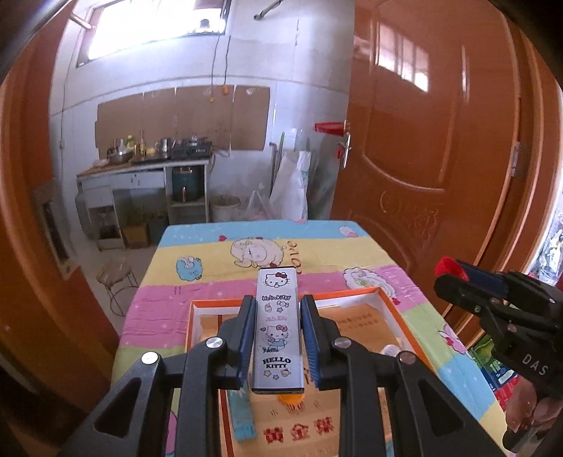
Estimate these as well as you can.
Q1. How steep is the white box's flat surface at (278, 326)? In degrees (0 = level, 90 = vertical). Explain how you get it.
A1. Normal (right, down, forward): x=-0.04, y=-0.77, z=-0.63
Up: x=0.11, y=-0.88, z=-0.46
Result: 14 degrees

